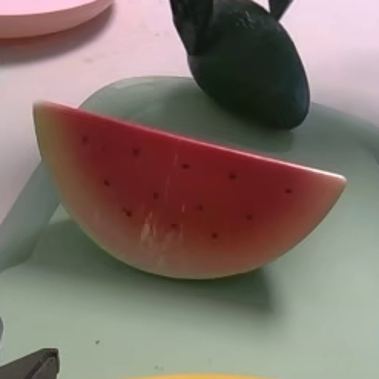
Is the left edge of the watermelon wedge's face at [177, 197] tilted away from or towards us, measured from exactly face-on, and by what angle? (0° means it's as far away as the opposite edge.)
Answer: 7 deg away
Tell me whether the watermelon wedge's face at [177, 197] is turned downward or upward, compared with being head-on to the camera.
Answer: Down
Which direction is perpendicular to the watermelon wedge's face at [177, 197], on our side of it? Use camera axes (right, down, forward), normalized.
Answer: x=-0.10, y=0.33, z=-0.94
